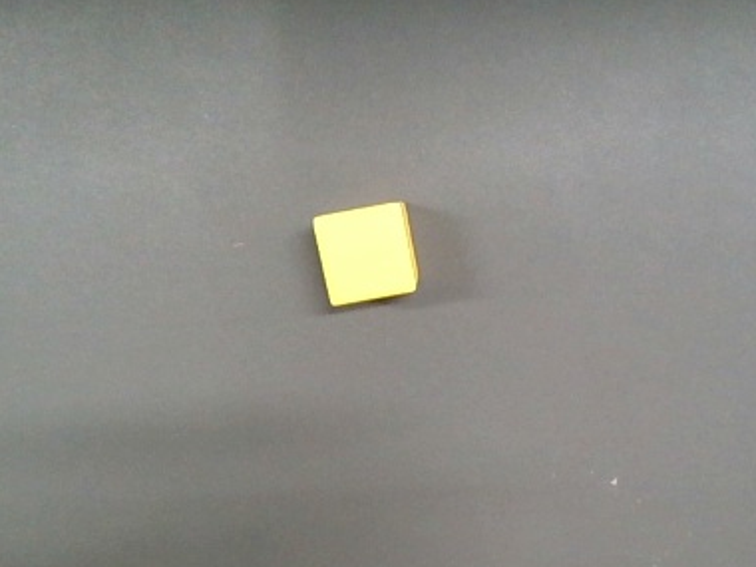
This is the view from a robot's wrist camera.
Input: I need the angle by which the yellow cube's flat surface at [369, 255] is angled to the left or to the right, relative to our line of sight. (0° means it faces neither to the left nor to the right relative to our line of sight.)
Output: Left by 4 degrees.
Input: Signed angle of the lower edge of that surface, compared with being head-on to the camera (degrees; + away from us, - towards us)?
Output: 2
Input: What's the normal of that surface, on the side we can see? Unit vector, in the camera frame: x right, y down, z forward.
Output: x=-0.05, y=0.07, z=-1.00
